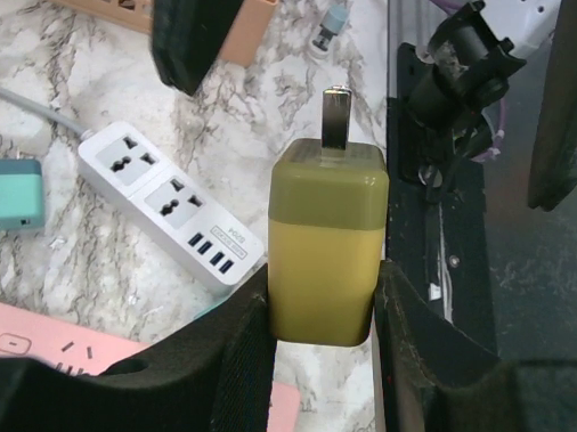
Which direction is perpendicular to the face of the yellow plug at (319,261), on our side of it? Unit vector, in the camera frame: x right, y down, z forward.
[-0.14, 0.35, -0.93]

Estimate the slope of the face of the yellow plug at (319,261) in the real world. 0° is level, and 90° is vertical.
52°

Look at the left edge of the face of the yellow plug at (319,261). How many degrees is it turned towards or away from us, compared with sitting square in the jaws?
2° away

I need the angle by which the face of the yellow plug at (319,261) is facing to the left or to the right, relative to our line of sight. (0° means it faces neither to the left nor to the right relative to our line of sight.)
5° left

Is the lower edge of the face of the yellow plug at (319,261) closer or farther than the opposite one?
farther

